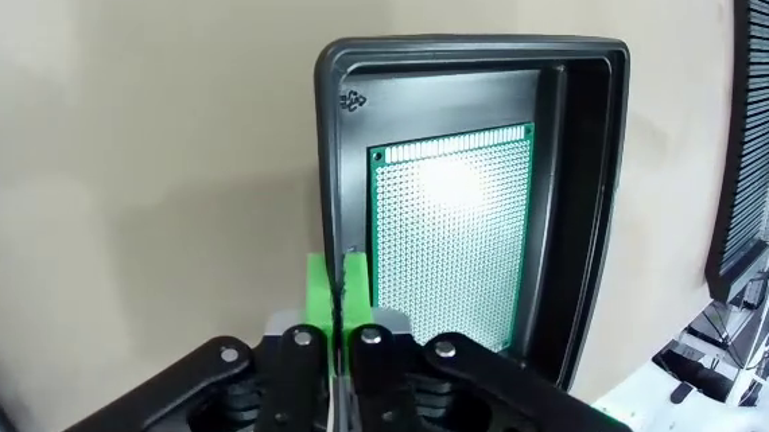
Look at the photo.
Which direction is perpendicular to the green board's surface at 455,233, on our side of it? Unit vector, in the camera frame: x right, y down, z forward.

x=0.45, y=0.35, z=-0.82

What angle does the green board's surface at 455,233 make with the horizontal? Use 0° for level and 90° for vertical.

3 deg

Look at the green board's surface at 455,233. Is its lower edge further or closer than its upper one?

Further

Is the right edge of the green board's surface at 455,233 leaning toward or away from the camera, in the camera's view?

Away from the camera

